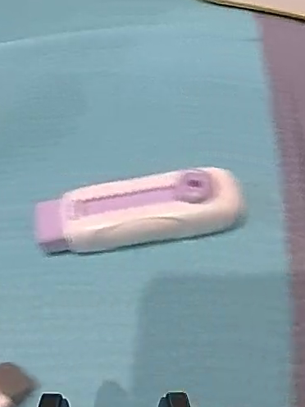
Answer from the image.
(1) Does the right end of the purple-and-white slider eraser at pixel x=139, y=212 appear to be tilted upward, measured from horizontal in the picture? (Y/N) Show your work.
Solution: Ends: right x=243, y=193; left x=34, y=232
Result: Y
